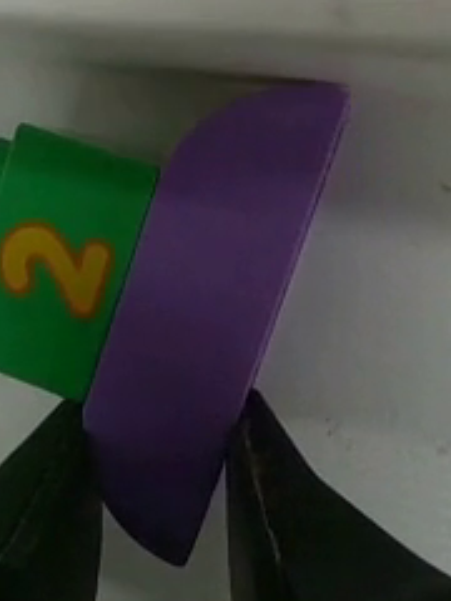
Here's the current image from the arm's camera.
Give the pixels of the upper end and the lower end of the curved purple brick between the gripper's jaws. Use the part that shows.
282,68 and 121,545
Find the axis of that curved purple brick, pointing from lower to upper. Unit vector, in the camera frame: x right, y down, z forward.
[0.32, -0.93, -0.16]
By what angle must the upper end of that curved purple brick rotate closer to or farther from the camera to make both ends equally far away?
turn it farther from the camera by 10 degrees
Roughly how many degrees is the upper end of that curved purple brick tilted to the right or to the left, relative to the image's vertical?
right by 19 degrees
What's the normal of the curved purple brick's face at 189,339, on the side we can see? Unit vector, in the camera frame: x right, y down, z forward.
[-0.06, 0.16, -0.99]
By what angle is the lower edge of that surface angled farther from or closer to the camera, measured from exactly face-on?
farther by 11 degrees
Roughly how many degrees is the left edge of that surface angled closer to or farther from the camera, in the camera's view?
farther by 5 degrees
